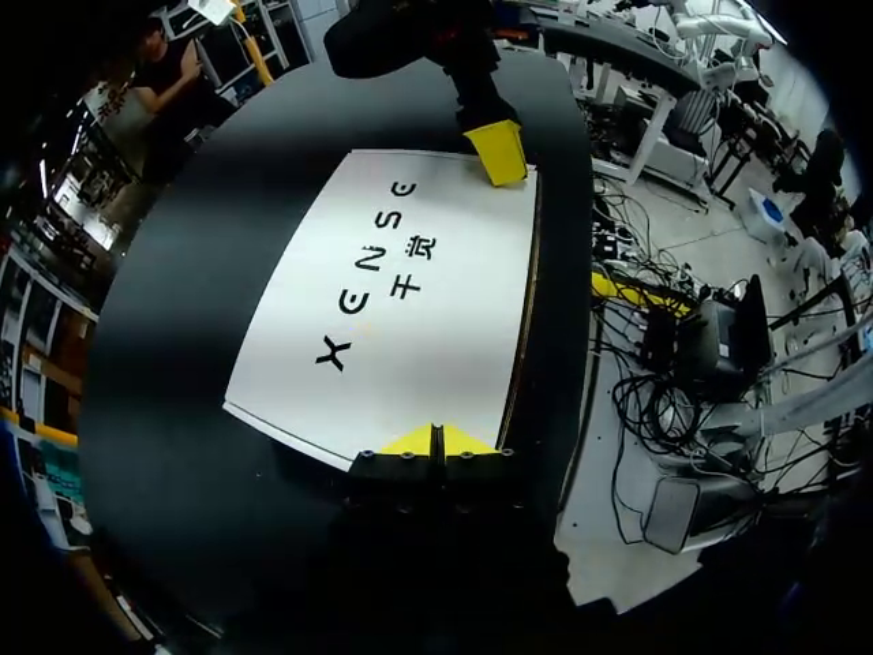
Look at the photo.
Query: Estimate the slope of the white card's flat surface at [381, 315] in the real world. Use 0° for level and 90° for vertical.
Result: 1°.
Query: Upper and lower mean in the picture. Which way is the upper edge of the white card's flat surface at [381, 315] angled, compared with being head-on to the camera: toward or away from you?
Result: Away.
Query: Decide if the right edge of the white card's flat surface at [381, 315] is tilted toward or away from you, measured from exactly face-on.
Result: Toward.
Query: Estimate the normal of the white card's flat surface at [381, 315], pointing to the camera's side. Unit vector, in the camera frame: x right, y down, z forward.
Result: [-0.10, -0.36, -0.93]
